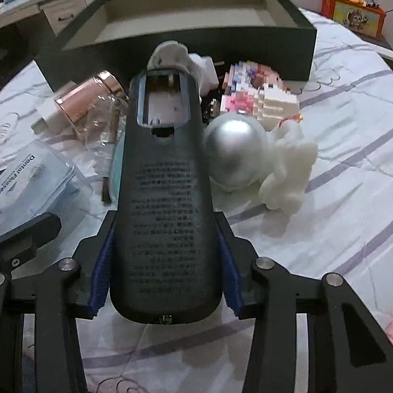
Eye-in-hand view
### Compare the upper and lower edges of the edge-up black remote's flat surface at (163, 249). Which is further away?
The upper edge.

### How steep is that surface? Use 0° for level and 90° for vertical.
6°.

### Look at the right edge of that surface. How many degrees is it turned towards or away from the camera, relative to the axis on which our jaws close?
Towards the camera by 5°.

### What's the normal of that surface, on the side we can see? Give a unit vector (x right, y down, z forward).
(0.03, -0.45, -0.89)

